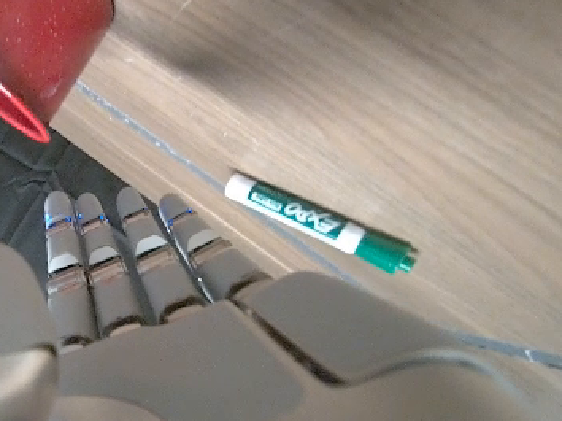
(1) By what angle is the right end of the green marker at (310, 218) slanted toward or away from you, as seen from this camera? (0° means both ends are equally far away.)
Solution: 10 degrees toward me.
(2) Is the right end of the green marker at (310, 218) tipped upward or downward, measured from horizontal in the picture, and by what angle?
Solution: 24 degrees downward.
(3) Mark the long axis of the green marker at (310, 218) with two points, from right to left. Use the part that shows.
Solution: (413, 265) and (228, 182)
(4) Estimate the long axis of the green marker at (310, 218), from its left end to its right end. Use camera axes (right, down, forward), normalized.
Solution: [0.87, 0.44, -0.22]
